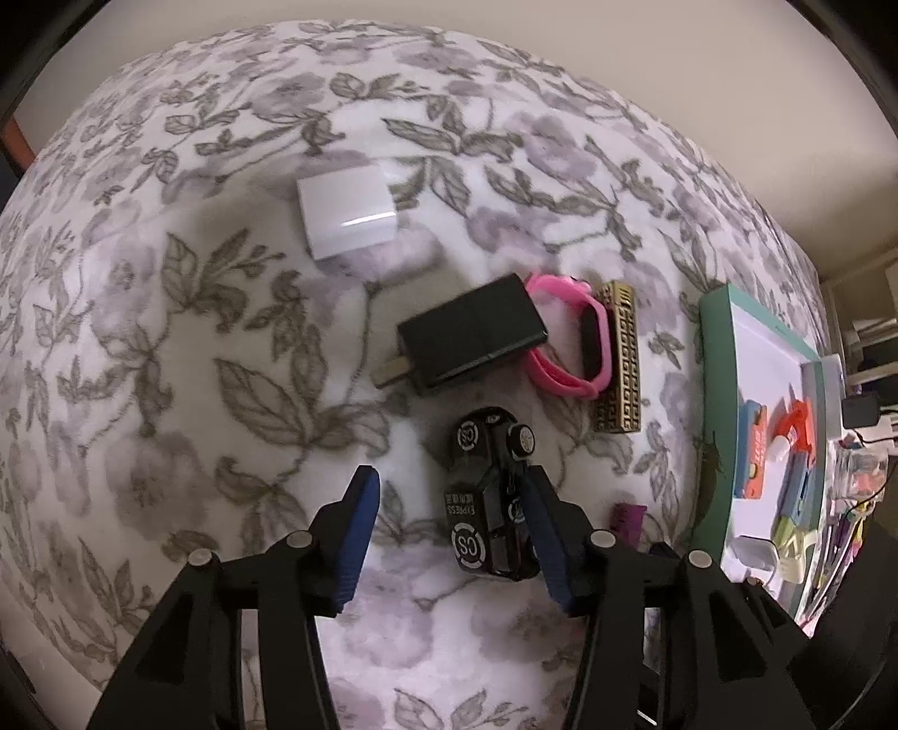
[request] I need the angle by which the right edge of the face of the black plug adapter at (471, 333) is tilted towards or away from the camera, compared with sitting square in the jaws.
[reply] 5° away
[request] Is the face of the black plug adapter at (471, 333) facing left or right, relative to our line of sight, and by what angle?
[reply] 10° right
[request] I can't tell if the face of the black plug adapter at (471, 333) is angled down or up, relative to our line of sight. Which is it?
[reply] up
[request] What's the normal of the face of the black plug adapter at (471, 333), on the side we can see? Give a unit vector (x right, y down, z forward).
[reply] (0.11, -0.12, -0.99)
